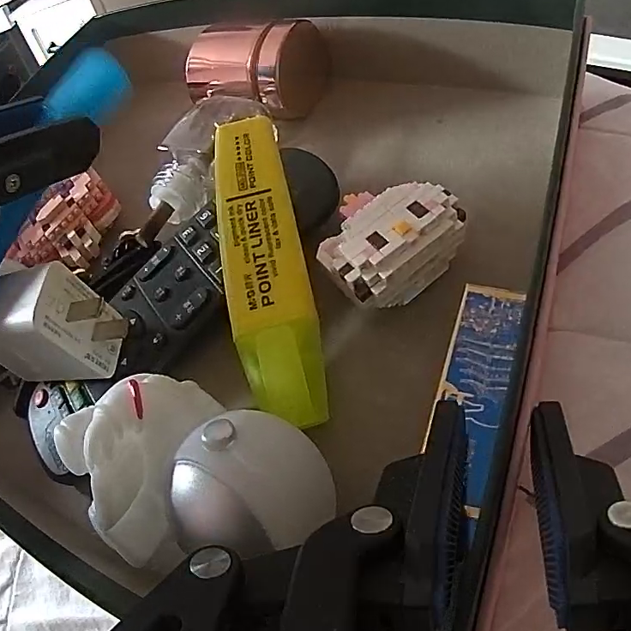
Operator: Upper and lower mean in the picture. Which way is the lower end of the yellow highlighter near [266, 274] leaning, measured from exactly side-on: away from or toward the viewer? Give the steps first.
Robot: Ends: lower [299, 428]; upper [246, 118]
Axis, upper to lower (right, down, forward): (0.21, 0.93, -0.29)
Result: Toward the viewer
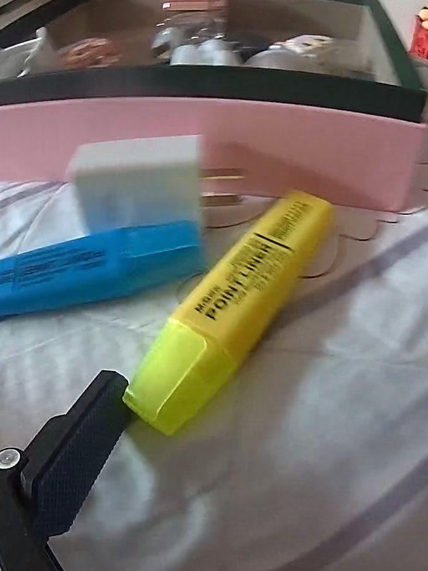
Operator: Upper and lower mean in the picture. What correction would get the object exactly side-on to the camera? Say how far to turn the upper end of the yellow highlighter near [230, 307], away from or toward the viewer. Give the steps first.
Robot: Ends: upper [316, 193]; lower [146, 422]
Axis, lower to upper (right, down, forward): (0.57, -0.70, 0.43)
Result: Turn it toward the viewer by 28°
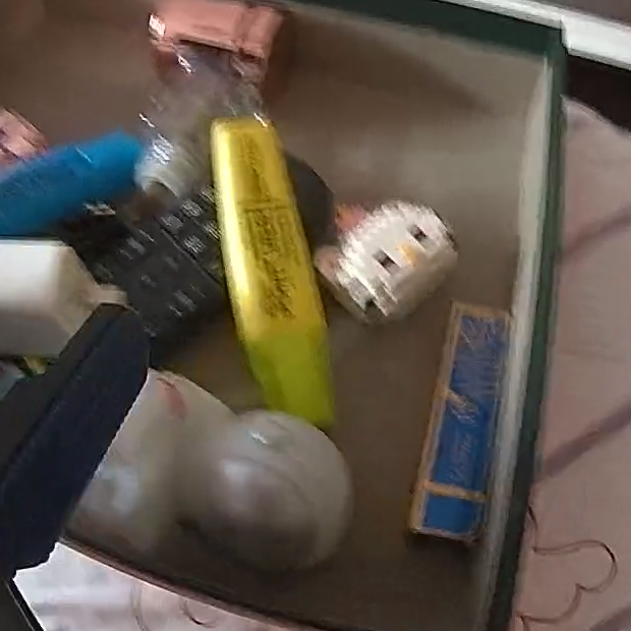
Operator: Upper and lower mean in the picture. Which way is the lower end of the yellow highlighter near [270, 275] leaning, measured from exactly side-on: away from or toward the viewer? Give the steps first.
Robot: Ends: lower [306, 431]; upper [242, 116]
Axis, upper to lower (right, down, forward): (0.21, 0.96, -0.19)
Result: Toward the viewer
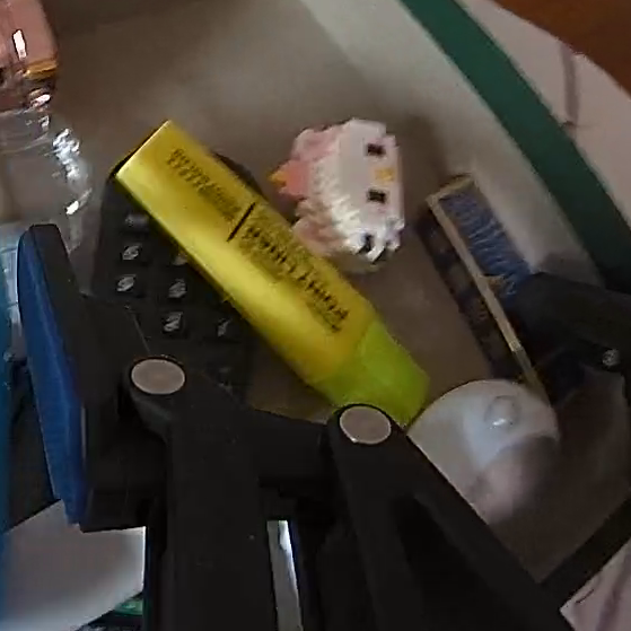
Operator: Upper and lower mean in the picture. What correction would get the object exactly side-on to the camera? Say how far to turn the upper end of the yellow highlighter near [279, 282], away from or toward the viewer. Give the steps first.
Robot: Ends: upper [141, 144]; lower [410, 421]
Axis, lower to upper (right, down, forward): (-0.68, -0.68, -0.27)
Result: Turn it away from the viewer by 13°
